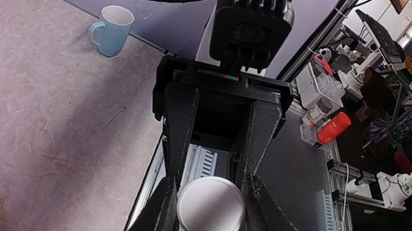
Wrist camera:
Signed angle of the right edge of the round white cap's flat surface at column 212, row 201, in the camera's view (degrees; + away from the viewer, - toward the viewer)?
5
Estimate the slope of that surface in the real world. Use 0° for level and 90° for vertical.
26°
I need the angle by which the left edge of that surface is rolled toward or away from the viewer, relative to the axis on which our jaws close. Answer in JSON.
{"direction": "toward", "degrees": 4}
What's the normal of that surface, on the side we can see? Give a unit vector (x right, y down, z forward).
(0.06, -0.44, -0.90)
